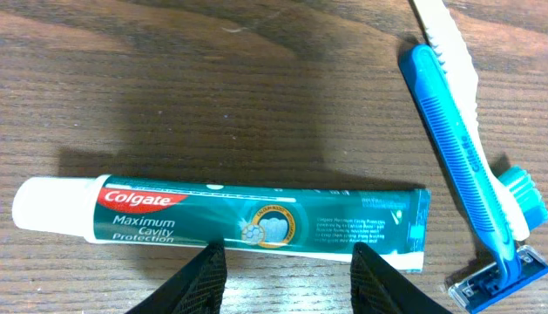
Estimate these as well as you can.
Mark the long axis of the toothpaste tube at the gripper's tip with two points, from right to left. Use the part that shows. <431, 231> and <13, 204>
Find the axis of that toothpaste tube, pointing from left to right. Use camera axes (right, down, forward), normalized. (0.99, 0.09, 0.08)
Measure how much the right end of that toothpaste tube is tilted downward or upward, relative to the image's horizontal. Downward by 4°.
